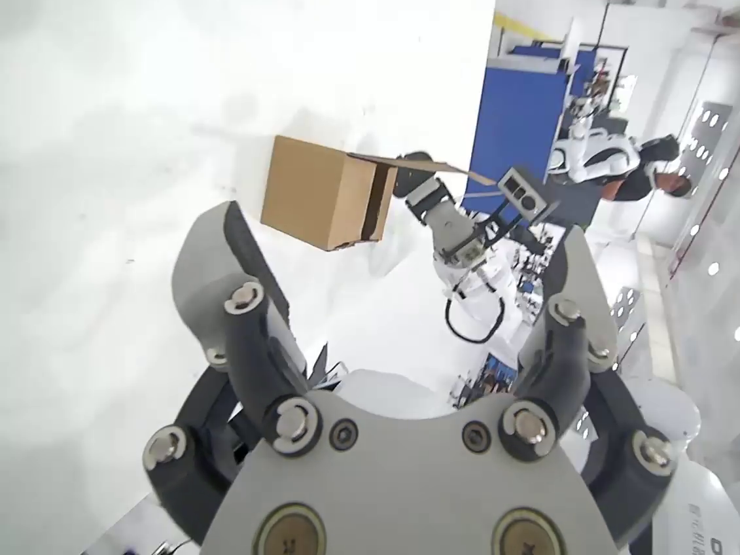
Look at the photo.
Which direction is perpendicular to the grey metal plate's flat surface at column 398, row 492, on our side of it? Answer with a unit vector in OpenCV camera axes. (-0.07, -0.67, -0.74)
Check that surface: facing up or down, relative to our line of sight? Up.
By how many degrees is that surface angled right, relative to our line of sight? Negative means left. -1
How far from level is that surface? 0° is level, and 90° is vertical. 88°.
